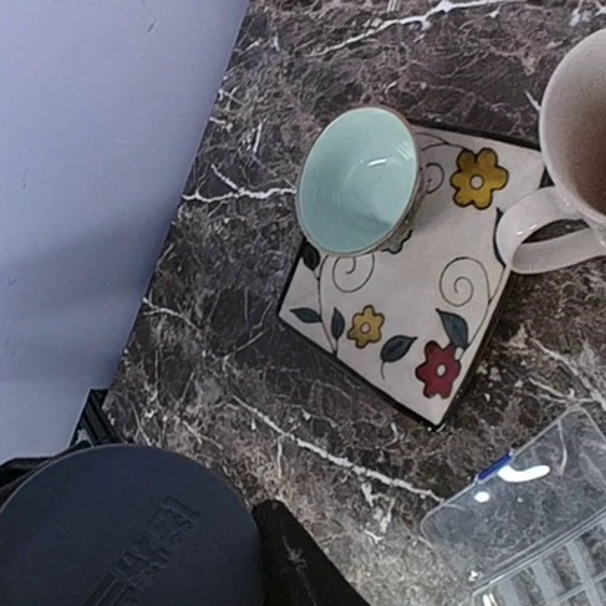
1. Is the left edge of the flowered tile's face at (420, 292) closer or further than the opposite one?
further
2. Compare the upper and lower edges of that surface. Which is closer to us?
the lower edge
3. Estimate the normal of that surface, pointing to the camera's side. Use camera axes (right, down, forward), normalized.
x=-0.69, y=-0.22, z=-0.69
